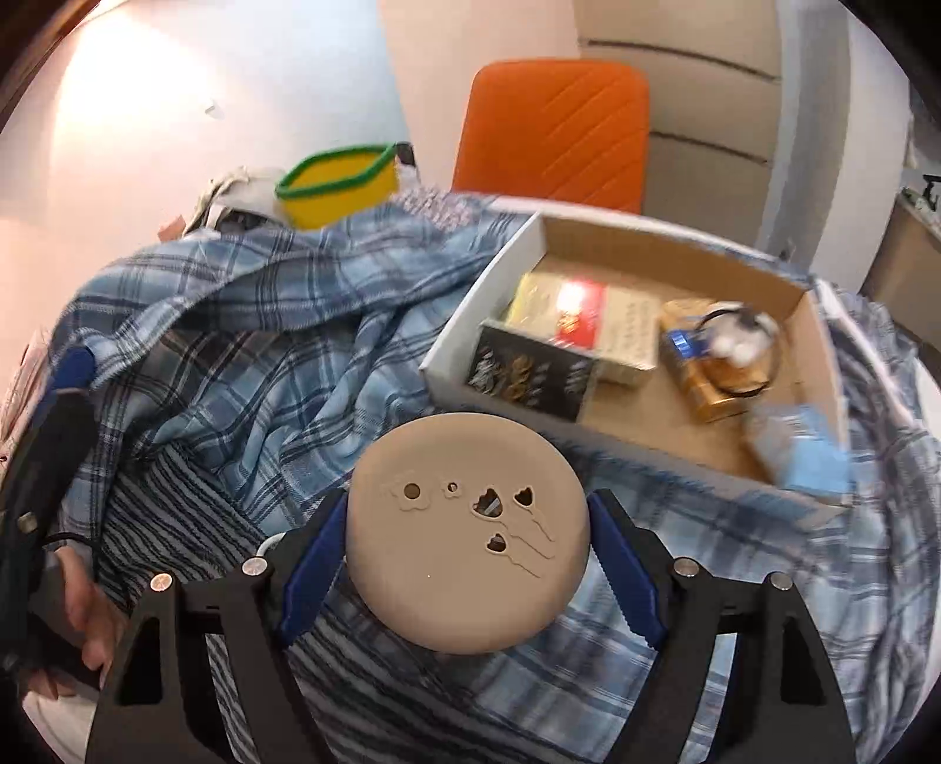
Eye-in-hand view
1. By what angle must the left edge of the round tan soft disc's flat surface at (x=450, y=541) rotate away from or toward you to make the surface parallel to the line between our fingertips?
Turn it away from me by 1°.
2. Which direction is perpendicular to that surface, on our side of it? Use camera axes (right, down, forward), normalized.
(0.02, -0.51, -0.86)
